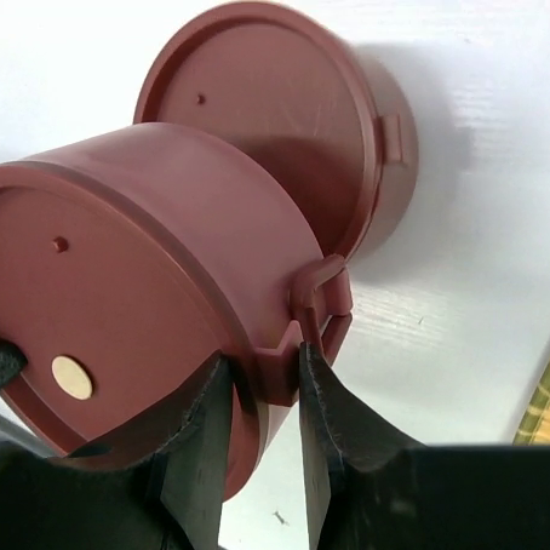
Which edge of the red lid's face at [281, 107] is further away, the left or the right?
the left edge
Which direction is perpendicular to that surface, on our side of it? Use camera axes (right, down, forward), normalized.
[-0.51, 0.29, -0.81]
